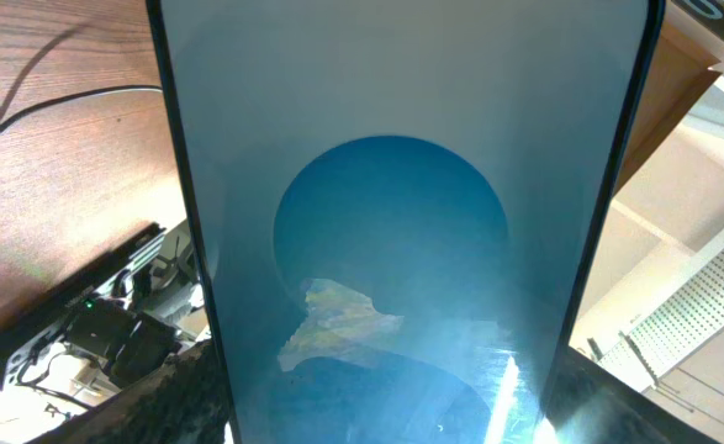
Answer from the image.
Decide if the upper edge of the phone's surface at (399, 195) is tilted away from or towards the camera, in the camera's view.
Towards.
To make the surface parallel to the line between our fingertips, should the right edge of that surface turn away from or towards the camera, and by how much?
Turn it 2° away from the camera.
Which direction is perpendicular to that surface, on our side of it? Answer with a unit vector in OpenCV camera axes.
x=-0.11, y=0.39, z=-0.92
